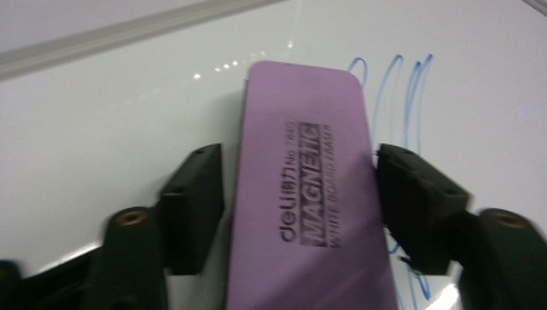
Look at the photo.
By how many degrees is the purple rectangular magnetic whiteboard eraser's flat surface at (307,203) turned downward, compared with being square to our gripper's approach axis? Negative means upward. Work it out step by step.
Normal (right, down, forward): (0.13, -0.46, -0.88)
Fingers: (0.00, -0.30, 0.95)
Result: -45
